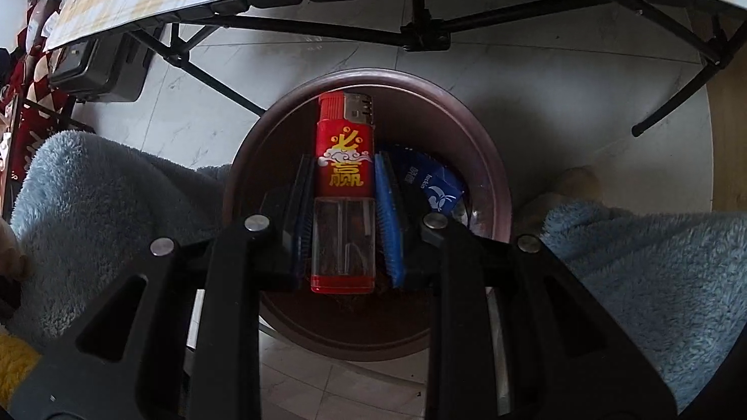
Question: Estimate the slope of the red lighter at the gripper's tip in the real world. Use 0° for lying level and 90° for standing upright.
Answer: 3°.

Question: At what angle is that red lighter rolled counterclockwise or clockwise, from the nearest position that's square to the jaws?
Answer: 0°.

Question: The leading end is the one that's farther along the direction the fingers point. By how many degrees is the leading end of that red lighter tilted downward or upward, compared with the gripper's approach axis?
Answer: Up by 48°.

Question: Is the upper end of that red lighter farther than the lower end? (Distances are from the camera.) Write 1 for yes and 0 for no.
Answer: 1

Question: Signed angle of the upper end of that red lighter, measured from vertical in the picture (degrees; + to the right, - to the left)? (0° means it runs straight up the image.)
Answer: 0

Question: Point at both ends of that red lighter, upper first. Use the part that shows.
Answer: [345, 91] and [345, 294]

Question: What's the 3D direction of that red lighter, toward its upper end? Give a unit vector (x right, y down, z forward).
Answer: [-0.03, -1.00, 0.08]

